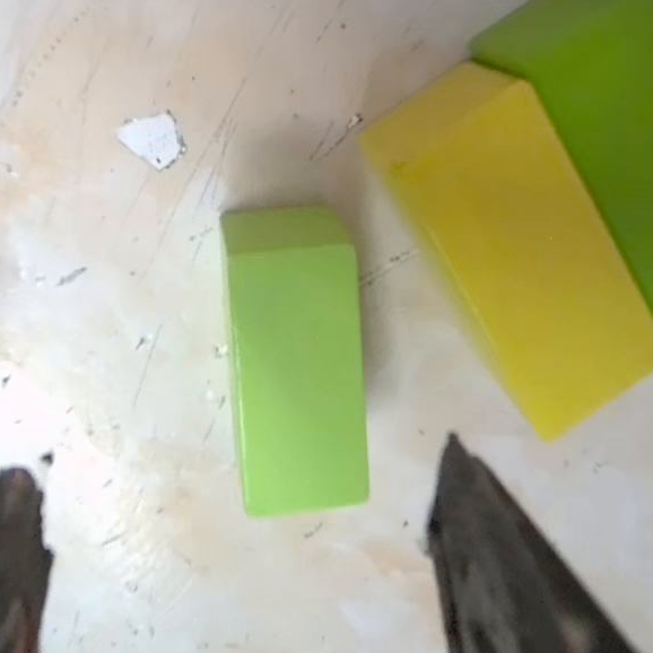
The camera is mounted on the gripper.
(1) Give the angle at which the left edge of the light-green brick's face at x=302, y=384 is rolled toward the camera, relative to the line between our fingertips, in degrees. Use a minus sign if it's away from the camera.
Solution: 5
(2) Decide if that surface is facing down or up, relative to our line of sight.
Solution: down
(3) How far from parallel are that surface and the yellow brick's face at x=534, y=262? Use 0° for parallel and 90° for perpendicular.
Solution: 2°
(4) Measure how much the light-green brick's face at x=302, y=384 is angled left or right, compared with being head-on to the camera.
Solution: right by 10°
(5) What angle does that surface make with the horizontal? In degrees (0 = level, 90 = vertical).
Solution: 1°
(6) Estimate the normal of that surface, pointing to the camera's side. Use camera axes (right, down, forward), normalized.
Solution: (0.18, 0.39, -0.90)
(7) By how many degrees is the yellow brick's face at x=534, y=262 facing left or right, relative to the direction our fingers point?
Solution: right by 4°
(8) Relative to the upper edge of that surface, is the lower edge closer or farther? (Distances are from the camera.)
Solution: farther
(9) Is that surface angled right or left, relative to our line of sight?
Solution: right
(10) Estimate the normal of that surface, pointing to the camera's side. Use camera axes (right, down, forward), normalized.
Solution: (0.16, 0.42, -0.89)
